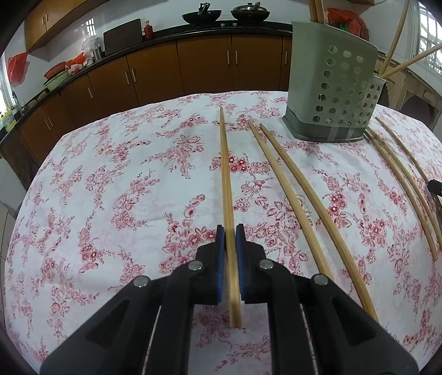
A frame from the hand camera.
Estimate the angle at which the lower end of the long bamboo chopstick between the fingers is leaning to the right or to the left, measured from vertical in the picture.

4° right

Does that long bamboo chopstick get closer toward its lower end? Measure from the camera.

yes

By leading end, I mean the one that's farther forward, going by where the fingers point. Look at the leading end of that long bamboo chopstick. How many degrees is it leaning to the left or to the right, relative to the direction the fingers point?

4° left

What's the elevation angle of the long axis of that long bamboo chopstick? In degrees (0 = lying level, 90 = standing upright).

0°

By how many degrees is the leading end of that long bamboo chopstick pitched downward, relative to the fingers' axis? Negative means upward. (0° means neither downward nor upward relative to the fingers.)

-36

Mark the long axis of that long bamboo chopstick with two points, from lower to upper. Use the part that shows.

(235, 328) and (221, 107)

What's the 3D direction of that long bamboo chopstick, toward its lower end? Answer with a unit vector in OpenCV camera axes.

(0.03, 0.78, -0.63)

